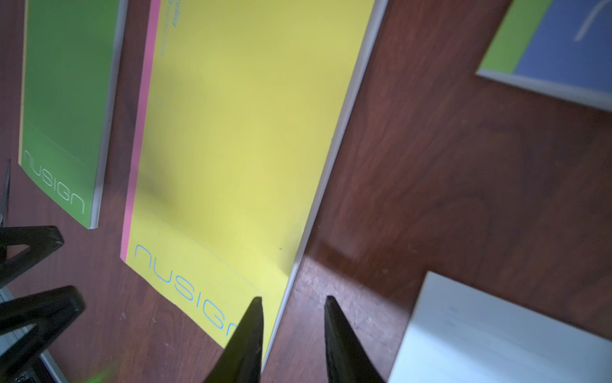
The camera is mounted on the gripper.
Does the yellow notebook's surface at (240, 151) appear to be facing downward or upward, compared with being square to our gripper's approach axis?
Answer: Up.
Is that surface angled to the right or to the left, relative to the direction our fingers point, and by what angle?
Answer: 23 degrees left.
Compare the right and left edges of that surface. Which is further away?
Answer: Left.
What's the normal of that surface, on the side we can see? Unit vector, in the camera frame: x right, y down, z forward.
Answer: [-0.36, 0.13, -0.93]
